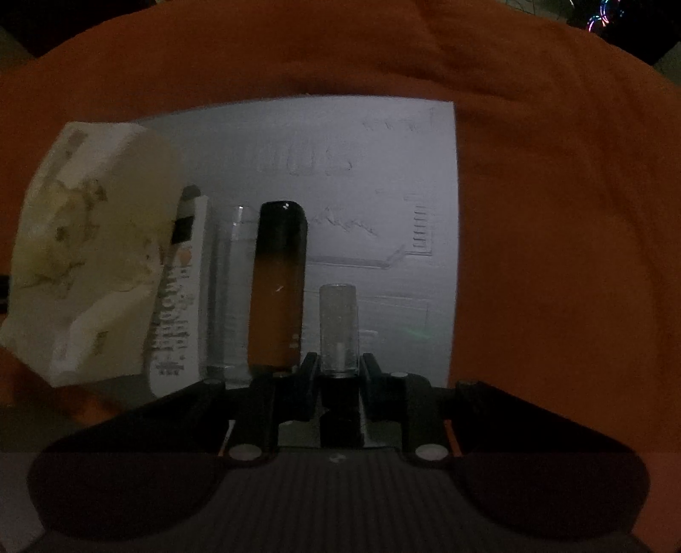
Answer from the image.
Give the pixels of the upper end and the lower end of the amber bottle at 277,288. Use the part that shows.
285,200 and 272,376
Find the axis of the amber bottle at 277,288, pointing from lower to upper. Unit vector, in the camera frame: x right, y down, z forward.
[0.05, -0.98, 0.17]
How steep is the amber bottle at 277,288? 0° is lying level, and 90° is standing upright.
3°.
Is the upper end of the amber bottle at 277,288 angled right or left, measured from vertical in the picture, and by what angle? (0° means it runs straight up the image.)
4° right.
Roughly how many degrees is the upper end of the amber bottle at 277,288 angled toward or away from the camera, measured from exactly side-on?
7° away from the camera.
